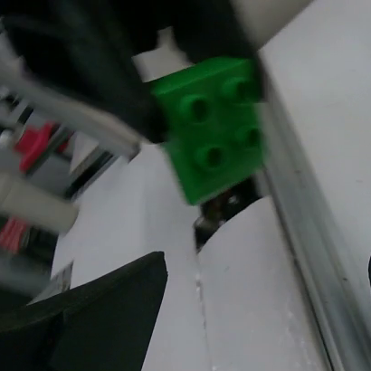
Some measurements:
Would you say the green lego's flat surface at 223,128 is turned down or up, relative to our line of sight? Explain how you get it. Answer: Normal (right, down, forward): x=0.27, y=0.50, z=-0.82
Result: down
